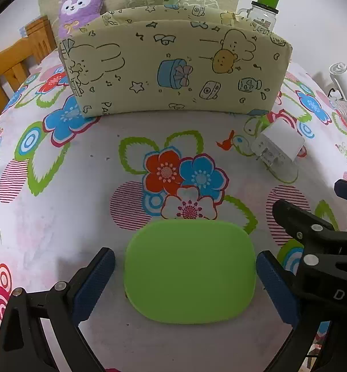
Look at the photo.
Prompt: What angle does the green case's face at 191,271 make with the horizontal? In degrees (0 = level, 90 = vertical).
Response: 0°

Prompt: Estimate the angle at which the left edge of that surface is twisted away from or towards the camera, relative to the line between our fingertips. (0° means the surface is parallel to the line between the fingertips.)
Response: 4° towards

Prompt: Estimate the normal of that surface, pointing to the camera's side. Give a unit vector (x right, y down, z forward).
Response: (0.03, -0.42, -0.91)

